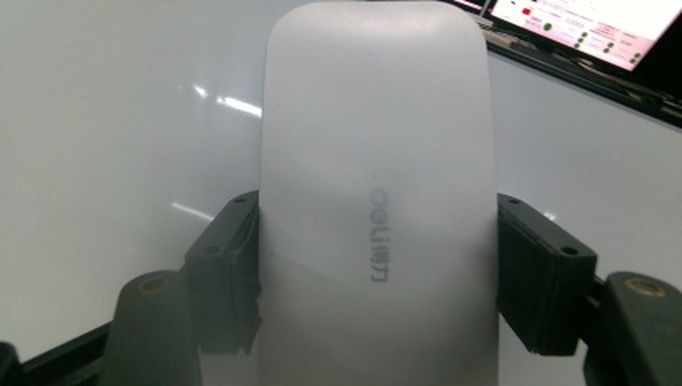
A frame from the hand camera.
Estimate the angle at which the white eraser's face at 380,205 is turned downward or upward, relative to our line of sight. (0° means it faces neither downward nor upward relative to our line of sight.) up by 3°
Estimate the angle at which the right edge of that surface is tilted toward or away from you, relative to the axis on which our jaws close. toward by 2°
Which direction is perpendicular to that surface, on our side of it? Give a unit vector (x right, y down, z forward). x=-0.03, y=-0.08, z=-1.00
